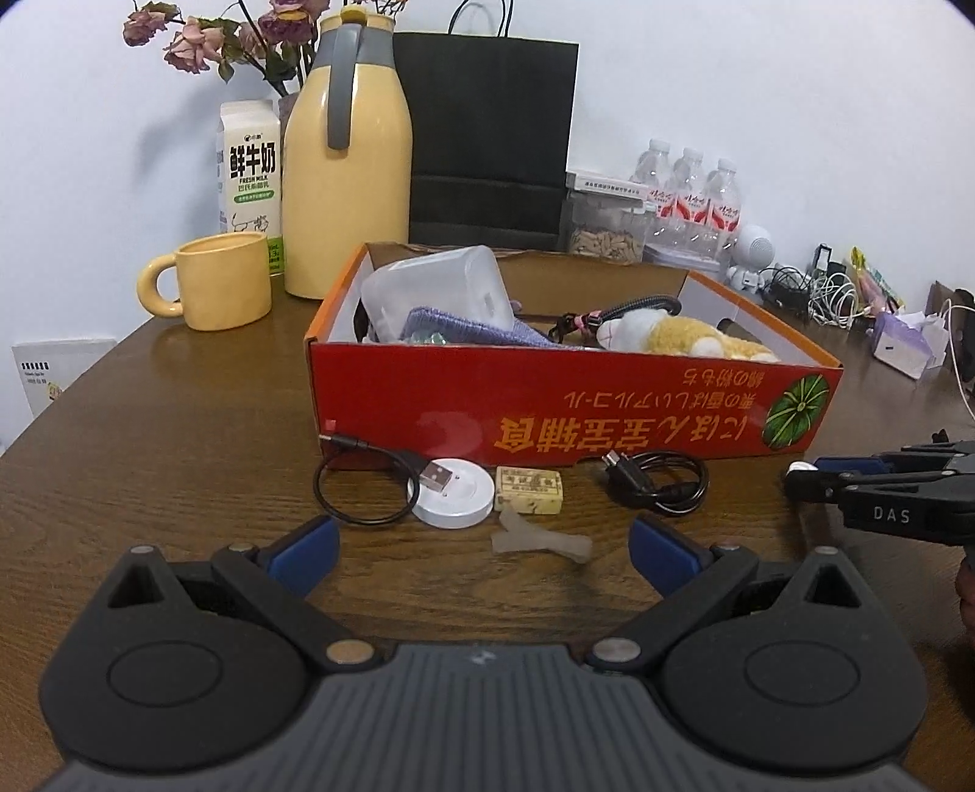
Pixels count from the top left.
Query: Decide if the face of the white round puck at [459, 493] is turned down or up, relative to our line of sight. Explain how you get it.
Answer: Normal (right, down, forward): (0.09, -0.84, -0.53)
Result: up
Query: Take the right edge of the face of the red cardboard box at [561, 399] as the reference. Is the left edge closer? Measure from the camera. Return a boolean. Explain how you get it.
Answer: Normal (right, down, forward): (0.14, 0.54, -0.83)
Result: true
